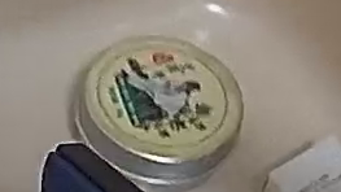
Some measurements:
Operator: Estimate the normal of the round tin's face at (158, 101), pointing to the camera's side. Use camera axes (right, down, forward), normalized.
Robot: (0.20, -0.65, -0.73)
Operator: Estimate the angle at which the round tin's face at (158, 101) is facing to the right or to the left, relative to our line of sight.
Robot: Right by 14 degrees
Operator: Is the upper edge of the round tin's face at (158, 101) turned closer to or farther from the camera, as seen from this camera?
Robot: Farther
